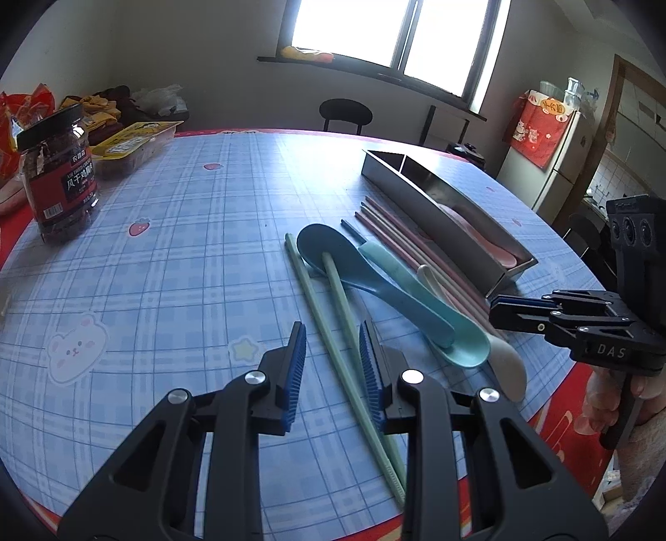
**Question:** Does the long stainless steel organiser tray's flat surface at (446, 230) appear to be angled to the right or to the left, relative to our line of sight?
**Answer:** Left

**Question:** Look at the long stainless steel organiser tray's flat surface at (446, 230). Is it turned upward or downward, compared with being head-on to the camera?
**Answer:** Down

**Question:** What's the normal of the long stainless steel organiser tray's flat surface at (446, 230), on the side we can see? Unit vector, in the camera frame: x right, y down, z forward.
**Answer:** (-0.91, 0.27, -0.31)

